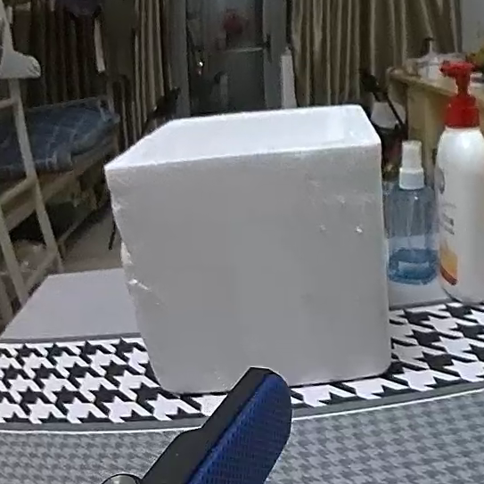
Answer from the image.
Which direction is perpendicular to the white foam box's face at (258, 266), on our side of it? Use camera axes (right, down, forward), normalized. (-0.12, 0.36, -0.92)
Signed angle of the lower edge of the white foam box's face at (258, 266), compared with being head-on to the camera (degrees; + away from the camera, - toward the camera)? 24
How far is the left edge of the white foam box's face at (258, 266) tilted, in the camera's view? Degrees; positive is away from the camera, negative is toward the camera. 5
